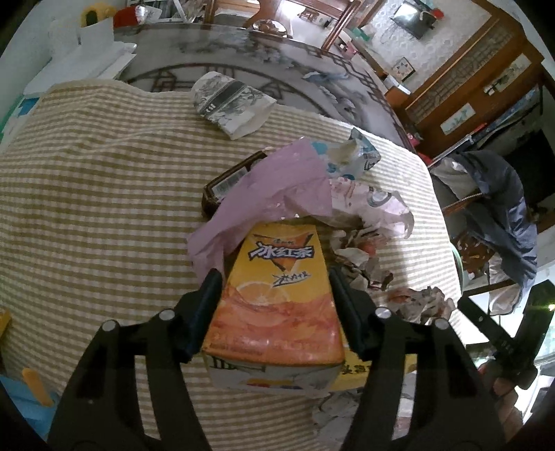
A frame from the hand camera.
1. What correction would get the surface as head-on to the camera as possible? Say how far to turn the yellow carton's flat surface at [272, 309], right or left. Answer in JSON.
{"turn": "left", "degrees": 4}
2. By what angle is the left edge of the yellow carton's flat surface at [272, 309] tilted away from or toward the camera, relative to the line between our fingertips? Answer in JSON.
{"direction": "toward", "degrees": 3}
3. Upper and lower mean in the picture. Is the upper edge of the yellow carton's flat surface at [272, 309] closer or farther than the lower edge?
Farther.
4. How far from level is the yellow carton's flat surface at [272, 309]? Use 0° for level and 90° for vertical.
45 degrees.
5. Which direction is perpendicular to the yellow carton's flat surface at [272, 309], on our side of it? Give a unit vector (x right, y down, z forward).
x=0.06, y=-0.90, z=-0.44
